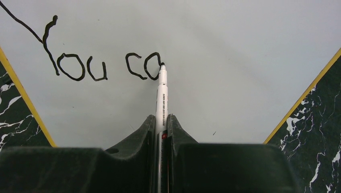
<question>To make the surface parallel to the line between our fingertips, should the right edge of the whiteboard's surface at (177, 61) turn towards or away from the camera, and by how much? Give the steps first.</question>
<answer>Normal (right, down, forward): x=0.07, y=0.64, z=-0.77
Line between the fingertips: x=1.00, y=-0.01, z=0.01
Result: Turn it towards the camera by 3°</answer>
